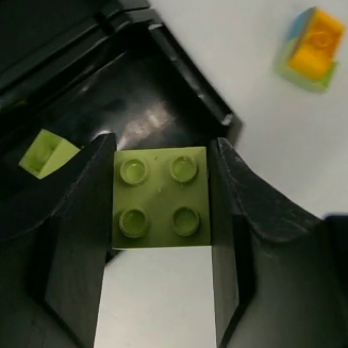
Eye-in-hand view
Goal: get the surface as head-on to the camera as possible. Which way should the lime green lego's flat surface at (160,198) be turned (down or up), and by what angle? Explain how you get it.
Normal (right, down, forward): (0.00, -0.08, -1.00)
Result: Turn it 1° down.
